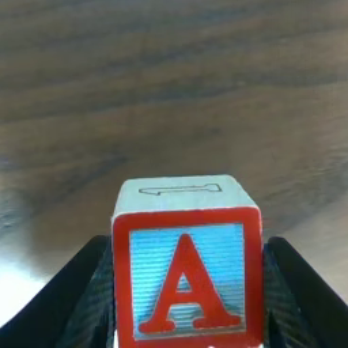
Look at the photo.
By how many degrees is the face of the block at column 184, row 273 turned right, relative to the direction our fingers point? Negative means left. 7
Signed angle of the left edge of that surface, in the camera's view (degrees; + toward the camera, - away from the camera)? 6
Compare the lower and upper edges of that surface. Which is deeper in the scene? The lower edge
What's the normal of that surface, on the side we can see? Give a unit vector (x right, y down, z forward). x=0.08, y=0.09, z=-0.99
